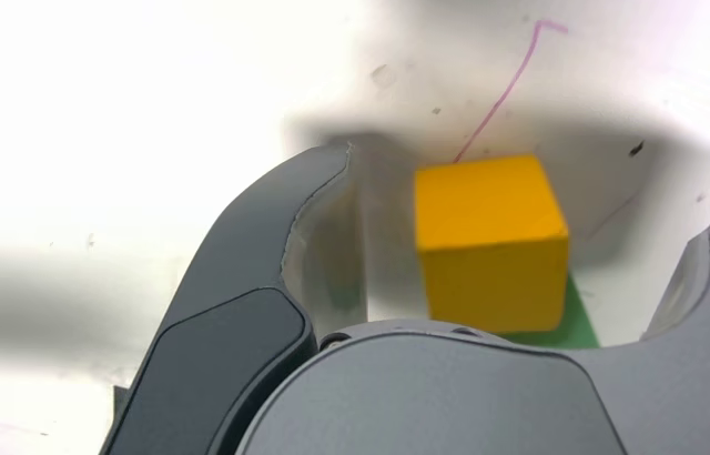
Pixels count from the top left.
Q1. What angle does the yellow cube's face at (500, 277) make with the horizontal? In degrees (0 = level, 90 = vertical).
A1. 5 deg

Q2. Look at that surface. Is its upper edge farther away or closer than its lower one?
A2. closer

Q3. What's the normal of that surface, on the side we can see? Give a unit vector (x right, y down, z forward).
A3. (-0.07, 0.59, -0.80)

